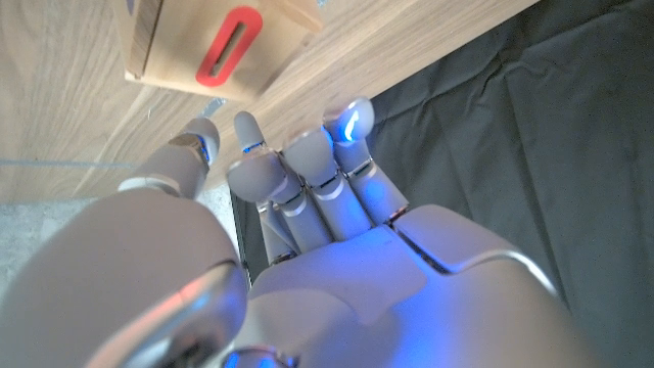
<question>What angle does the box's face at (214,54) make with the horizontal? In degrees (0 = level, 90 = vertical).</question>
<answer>1 deg</answer>
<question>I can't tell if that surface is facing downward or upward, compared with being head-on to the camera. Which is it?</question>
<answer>downward</answer>
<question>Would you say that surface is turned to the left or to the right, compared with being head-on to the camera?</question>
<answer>to the right</answer>
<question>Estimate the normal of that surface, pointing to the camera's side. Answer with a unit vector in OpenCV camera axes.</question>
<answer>x=0.27, y=0.95, z=-0.15</answer>
